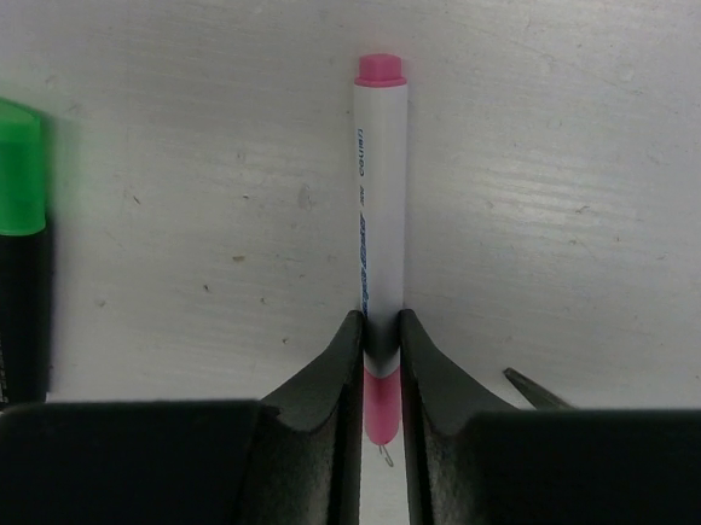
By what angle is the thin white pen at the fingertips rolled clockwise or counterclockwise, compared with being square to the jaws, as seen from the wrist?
0°.
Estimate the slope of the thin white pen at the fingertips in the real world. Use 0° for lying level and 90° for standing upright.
1°.
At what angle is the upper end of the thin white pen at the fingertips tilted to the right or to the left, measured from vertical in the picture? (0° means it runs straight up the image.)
0°.
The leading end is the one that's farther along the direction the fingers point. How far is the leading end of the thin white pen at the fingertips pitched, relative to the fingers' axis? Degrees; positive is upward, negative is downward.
64
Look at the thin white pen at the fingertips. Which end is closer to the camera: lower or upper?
Upper.
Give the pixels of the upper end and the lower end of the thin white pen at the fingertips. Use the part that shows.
(381, 53) and (381, 462)
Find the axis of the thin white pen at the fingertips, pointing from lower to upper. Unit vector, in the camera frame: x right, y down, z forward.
x=-0.03, y=-0.91, z=-0.42
